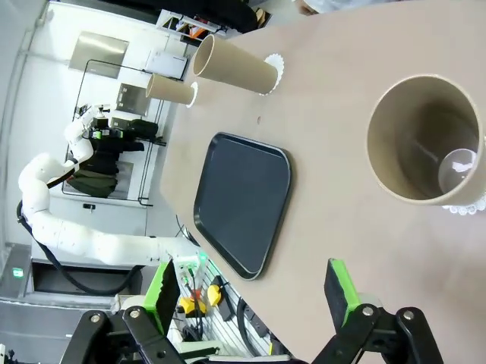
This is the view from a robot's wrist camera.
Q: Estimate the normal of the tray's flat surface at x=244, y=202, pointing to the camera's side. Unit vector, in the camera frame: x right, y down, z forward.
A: (-0.83, -0.14, -0.55)
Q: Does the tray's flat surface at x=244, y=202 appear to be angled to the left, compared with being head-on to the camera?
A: yes
